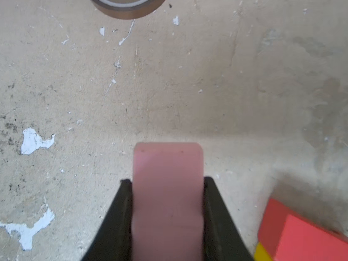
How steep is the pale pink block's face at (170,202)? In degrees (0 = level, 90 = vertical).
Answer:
4 deg
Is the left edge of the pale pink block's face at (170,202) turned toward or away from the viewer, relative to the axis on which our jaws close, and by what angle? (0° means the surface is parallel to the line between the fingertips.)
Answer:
1 deg away from the viewer
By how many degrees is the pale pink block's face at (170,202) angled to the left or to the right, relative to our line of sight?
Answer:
2 deg to the right
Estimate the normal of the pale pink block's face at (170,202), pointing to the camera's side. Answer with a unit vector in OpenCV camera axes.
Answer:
(0.05, 0.00, -1.00)
